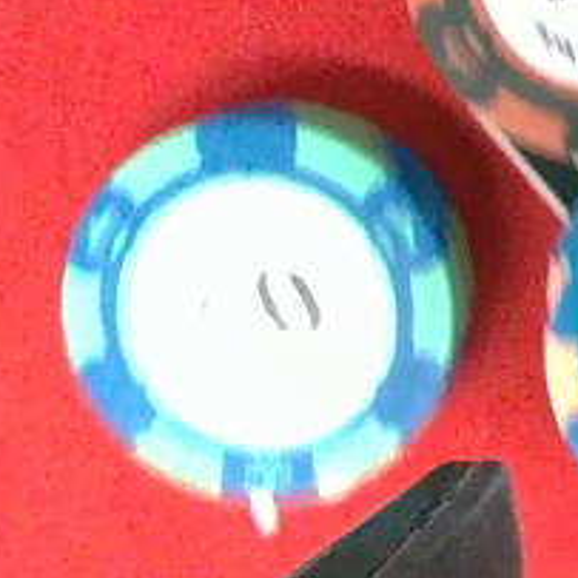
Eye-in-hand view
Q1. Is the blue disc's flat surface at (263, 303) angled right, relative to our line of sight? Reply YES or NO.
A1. NO

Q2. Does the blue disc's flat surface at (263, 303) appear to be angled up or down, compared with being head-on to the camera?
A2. Down.

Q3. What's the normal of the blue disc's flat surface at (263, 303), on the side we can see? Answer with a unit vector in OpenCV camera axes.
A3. (-0.40, 0.23, -0.89)

